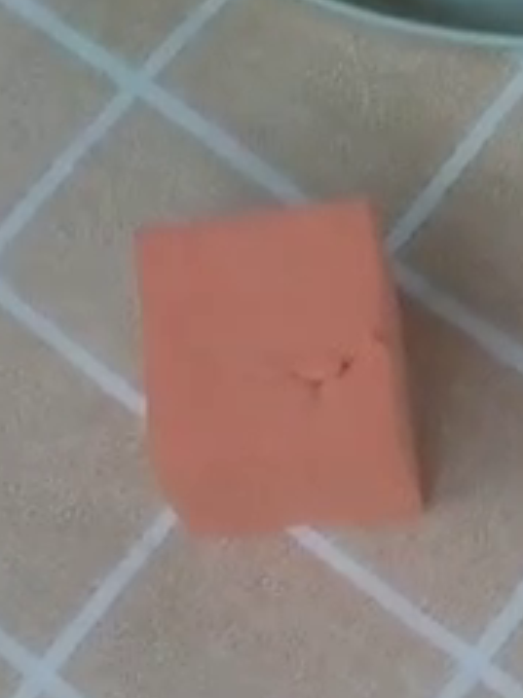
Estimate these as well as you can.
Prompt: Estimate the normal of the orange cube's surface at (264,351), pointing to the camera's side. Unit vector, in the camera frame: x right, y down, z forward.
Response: (-0.15, -0.29, -0.94)

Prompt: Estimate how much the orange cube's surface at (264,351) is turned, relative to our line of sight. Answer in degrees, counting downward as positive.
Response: -17

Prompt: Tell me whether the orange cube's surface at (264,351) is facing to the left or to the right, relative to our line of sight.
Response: left

